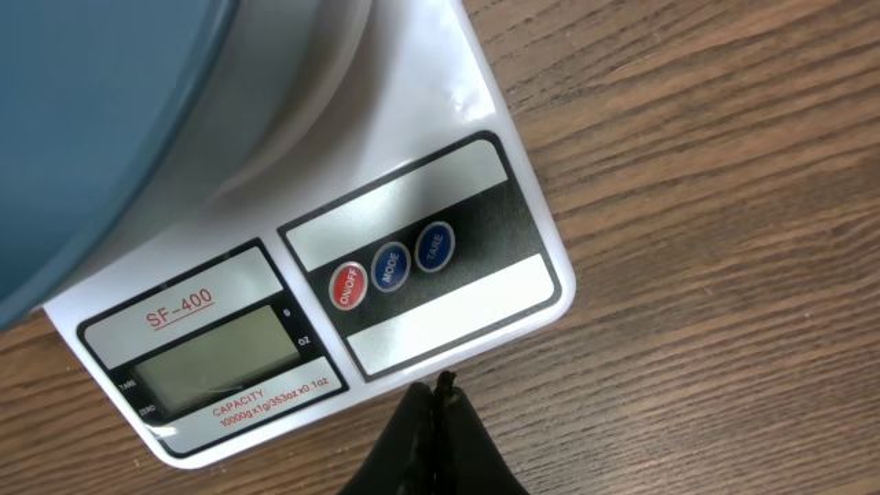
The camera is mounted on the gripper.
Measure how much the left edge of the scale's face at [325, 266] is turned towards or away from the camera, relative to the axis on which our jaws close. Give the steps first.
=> Normal (right, down, forward): x=0.00, y=0.26, z=-0.96
Line between the fingertips: x=1.00, y=0.01, z=0.00
Result: 0 degrees
